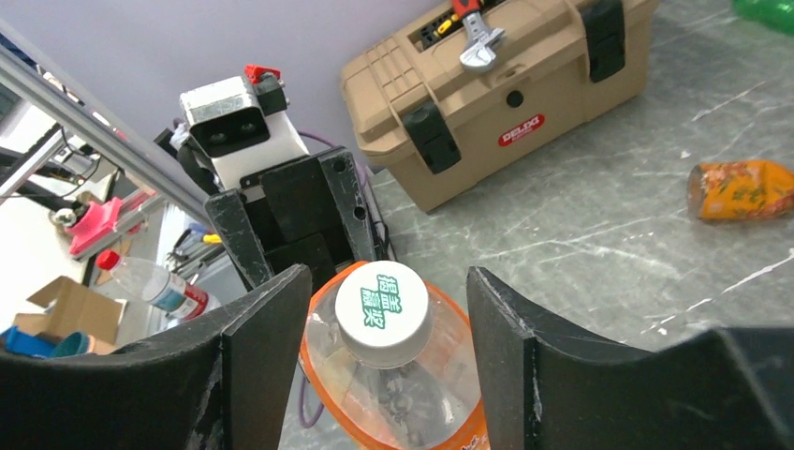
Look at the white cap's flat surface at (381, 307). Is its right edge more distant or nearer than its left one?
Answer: nearer
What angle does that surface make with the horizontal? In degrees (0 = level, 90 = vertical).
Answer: 22°
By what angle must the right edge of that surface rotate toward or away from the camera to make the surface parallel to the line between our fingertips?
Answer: turn it away from the camera by 6°
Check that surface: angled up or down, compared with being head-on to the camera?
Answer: up
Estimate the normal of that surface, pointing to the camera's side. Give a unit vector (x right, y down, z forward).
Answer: [-0.13, -0.47, -0.87]
